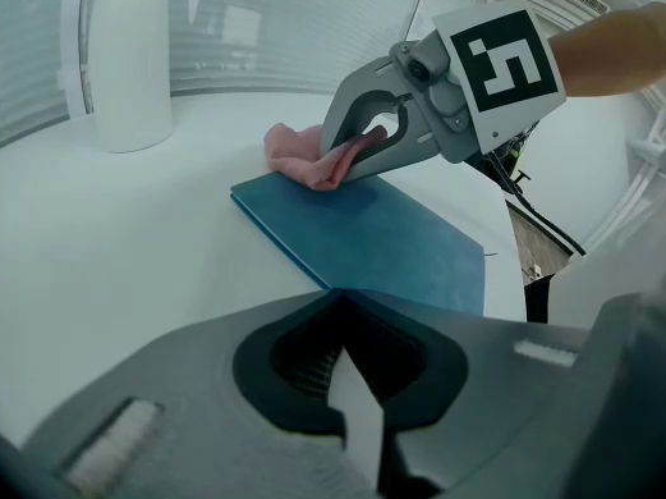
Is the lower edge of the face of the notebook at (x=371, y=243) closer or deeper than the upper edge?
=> closer
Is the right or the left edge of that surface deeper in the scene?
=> right
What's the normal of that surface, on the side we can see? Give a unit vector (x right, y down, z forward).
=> [0.26, -0.53, -0.81]
